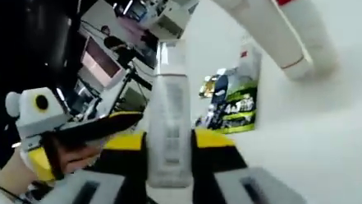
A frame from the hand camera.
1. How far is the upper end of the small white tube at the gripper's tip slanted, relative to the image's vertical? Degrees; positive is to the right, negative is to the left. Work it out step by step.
Ends: upper [171, 40]; lower [168, 187]
Result: 1
